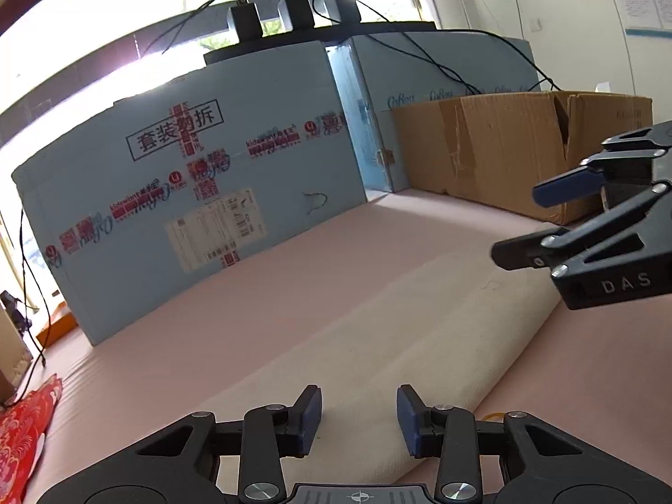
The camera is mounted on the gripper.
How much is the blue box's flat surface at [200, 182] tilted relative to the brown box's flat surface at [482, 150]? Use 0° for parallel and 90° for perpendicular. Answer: 82 degrees
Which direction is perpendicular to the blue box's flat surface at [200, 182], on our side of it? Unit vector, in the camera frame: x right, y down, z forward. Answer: x=0.45, y=0.18, z=-0.87
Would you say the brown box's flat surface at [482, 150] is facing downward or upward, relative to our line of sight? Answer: downward
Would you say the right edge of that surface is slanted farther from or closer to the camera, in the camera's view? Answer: closer to the camera
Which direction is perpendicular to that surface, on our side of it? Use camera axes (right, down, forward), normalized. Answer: x=-0.89, y=0.41, z=-0.21
